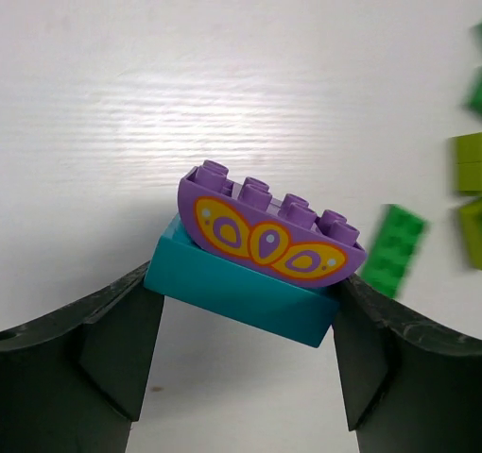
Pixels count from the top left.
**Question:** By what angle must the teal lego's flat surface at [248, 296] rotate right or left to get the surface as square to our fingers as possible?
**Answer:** 0°

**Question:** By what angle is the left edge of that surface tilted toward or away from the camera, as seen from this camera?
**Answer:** 2° away from the camera

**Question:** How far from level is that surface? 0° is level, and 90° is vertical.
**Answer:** 22°

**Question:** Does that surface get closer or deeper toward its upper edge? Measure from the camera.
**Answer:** Closer

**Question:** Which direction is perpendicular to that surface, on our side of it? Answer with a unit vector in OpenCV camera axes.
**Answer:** x=-0.05, y=0.36, z=-0.93

